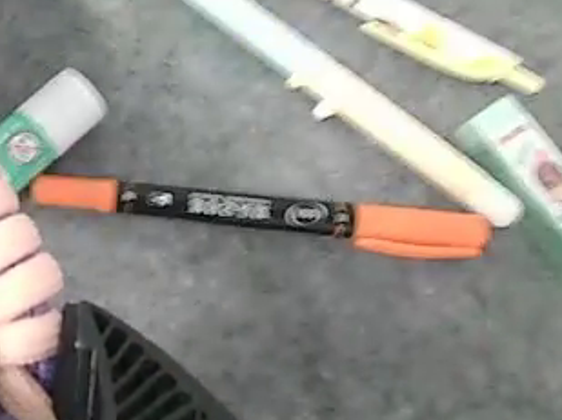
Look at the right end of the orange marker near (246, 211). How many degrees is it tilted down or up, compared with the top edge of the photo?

7° down

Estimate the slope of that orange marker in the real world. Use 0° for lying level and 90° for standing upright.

1°

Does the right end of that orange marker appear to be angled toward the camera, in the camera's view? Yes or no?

no

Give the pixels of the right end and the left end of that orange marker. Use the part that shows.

(489, 241) and (32, 184)

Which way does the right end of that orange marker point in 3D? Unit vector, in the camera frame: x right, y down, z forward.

(0.97, 0.12, 0.21)

